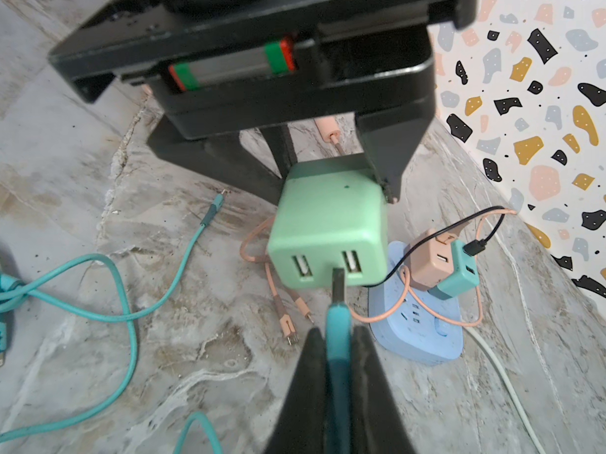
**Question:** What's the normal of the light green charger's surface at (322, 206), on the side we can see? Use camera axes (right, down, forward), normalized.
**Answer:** x=-0.29, y=-0.68, z=-0.67

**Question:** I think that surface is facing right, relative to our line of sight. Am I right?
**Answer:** no

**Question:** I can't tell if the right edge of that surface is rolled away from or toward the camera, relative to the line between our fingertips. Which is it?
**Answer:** toward

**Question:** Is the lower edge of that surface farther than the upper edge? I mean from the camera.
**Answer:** no

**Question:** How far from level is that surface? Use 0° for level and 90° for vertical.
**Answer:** 45 degrees

